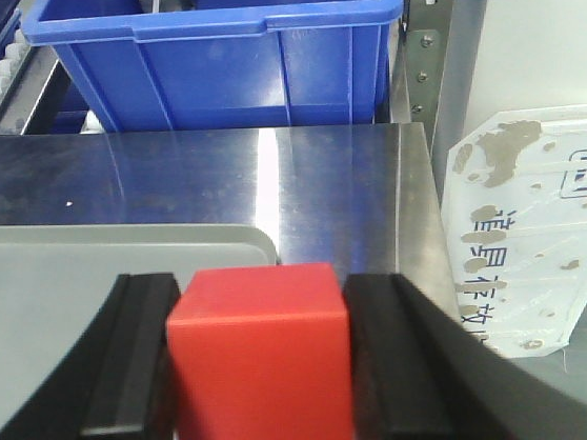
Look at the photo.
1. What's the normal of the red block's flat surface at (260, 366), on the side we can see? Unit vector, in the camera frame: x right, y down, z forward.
[0.17, 0.29, -0.94]
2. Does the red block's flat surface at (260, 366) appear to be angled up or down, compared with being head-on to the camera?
Down.
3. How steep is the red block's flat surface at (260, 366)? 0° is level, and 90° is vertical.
60 degrees.
